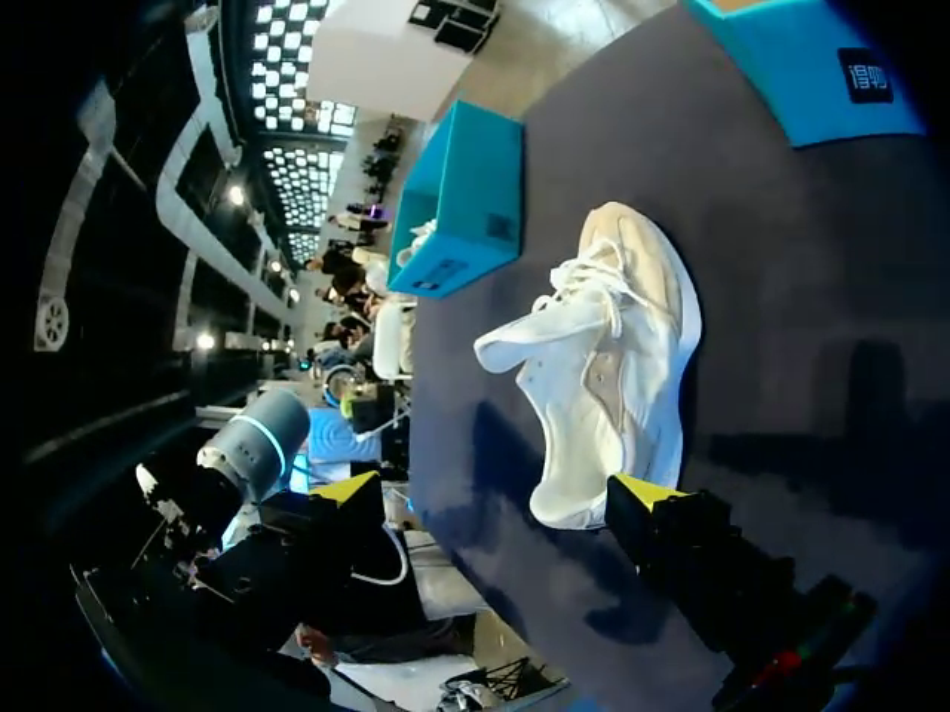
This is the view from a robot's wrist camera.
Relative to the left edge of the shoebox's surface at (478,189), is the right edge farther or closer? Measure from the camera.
Farther
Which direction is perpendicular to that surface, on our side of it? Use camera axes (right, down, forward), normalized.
[0.44, -0.02, -0.90]
